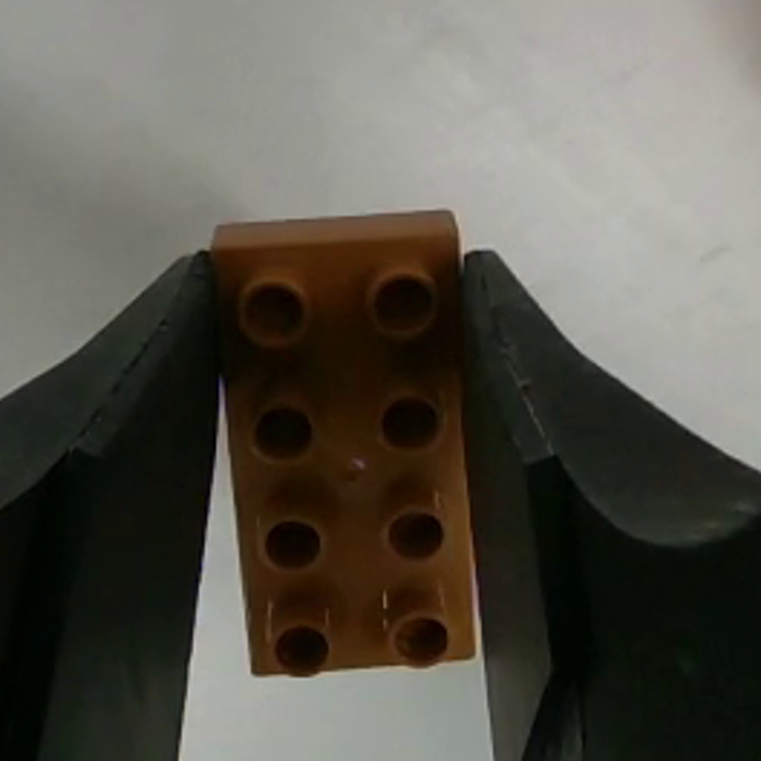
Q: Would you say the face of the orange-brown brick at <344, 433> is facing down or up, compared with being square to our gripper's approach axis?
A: up
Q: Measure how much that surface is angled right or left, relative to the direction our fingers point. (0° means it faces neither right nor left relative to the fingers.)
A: 4 degrees right
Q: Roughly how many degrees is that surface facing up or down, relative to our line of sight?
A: 27 degrees down
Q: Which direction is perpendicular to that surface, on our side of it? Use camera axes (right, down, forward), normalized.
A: (0.04, 0.42, -0.91)
